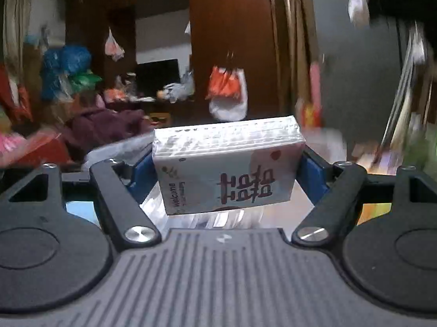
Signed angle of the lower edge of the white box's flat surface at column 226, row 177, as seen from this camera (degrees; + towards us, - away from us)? -41
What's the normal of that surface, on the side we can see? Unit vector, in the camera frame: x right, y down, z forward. x=0.09, y=0.62, z=-0.78
